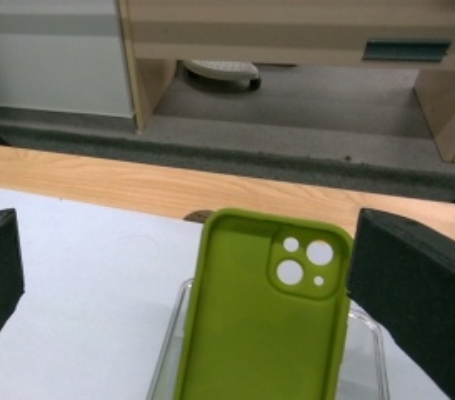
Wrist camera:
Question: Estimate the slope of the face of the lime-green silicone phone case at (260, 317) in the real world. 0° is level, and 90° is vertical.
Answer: 39°

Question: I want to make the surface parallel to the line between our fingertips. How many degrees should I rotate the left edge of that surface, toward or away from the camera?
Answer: Turn it 12° toward the camera

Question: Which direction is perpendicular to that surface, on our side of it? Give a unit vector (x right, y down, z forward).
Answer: (-0.01, -0.13, -0.99)

